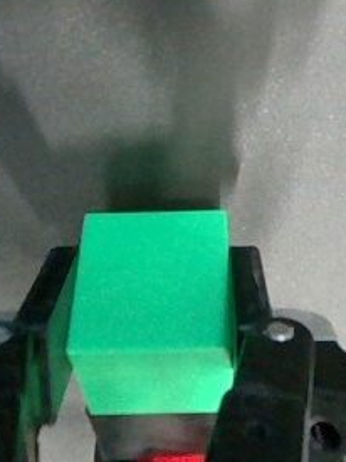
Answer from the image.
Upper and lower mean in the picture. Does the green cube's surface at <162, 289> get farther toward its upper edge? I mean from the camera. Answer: yes
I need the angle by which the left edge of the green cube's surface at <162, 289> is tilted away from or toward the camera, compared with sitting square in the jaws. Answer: 1° toward
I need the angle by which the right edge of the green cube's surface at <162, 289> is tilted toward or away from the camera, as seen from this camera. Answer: 2° toward
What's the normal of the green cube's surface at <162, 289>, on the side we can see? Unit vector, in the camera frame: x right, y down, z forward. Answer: [-0.02, -0.62, -0.79]
